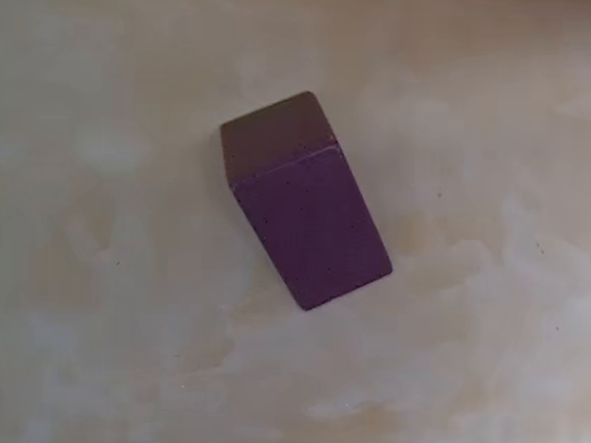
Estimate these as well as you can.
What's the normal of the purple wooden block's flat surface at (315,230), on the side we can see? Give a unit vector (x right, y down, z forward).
(0.14, 0.40, -0.91)

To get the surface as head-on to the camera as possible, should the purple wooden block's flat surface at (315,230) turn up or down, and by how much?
Turn it up by 24 deg.

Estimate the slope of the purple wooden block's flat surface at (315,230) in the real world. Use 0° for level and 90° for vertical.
45 deg.

